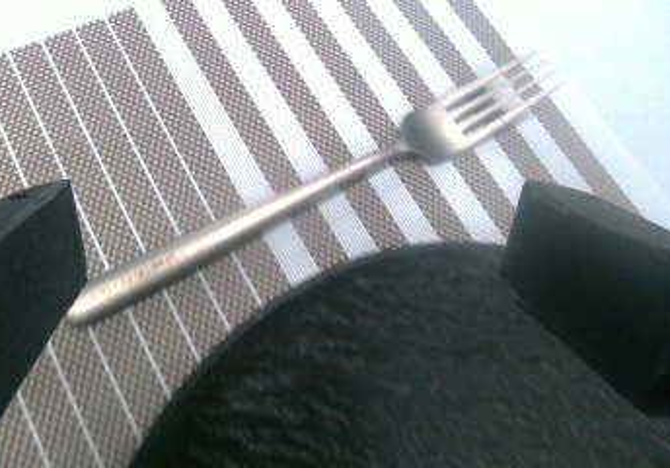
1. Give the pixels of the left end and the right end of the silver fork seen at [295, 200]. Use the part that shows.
[65, 314] and [554, 72]
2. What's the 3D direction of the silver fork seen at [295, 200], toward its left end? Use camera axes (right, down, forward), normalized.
(-0.81, 0.44, -0.38)
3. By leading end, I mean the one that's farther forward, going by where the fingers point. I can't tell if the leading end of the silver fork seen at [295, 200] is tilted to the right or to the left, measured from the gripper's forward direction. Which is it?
right
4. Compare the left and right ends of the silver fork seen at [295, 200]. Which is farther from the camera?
right
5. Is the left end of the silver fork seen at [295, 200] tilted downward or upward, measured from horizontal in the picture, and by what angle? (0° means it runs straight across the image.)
26° down
